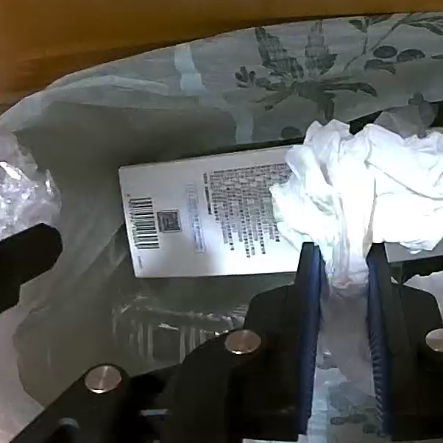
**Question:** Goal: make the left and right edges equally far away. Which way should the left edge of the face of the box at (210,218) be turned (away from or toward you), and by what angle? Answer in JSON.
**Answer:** {"turn": "toward", "degrees": 23}

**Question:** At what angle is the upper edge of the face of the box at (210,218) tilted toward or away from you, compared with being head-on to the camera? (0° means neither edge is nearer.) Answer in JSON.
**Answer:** {"direction": "toward", "degrees": 9}

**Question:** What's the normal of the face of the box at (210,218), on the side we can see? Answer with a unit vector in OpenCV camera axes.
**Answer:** (-0.36, 0.16, -0.92)

